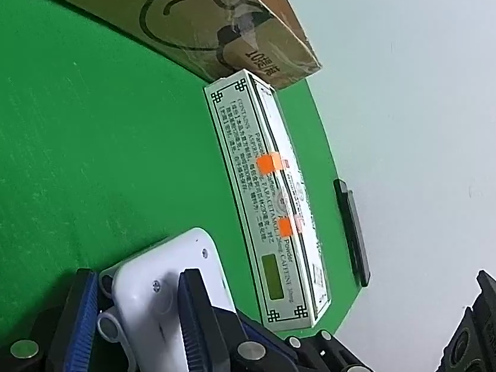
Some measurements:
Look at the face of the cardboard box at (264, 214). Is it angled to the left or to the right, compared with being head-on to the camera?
left
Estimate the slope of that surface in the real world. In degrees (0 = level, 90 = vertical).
87 degrees
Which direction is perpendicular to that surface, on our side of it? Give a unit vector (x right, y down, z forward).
x=-0.44, y=0.01, z=-0.90
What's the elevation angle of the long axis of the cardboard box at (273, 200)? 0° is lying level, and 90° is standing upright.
2 degrees
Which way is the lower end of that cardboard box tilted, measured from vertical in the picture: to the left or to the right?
right
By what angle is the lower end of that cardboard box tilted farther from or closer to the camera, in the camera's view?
closer by 4 degrees
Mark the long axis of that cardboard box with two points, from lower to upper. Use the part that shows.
(302, 329) and (233, 74)
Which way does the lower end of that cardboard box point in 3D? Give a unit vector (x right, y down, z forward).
x=0.27, y=0.96, z=-0.12
